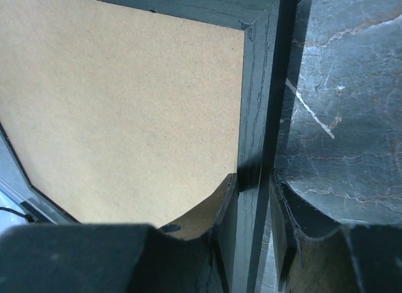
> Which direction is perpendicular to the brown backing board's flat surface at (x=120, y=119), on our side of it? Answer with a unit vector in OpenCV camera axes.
x=-0.65, y=0.42, z=-0.63
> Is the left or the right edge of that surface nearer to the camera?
the right edge
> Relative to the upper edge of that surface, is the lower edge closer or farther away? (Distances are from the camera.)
farther away
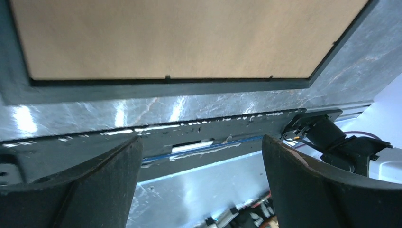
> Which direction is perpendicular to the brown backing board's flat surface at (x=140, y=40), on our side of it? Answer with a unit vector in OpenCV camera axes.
x=0.47, y=0.69, z=-0.55
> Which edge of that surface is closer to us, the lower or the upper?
the upper edge
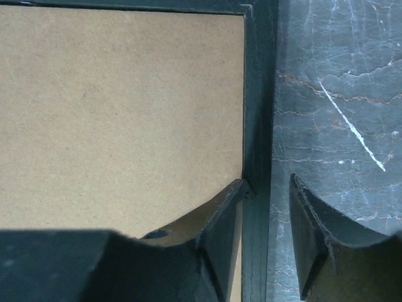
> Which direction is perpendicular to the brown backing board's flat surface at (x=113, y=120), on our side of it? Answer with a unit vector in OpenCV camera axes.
x=-0.22, y=0.32, z=-0.92
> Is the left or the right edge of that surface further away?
the left edge
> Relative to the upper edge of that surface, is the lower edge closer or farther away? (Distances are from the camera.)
farther away
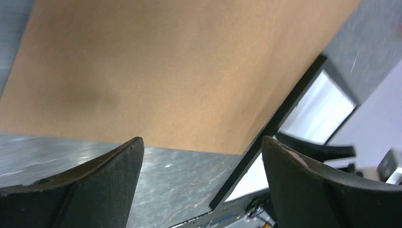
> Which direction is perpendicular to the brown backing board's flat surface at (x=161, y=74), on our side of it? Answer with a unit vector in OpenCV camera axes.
x=0.54, y=0.57, z=-0.62
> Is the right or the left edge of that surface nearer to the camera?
the left edge
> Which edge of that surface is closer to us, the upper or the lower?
the upper edge
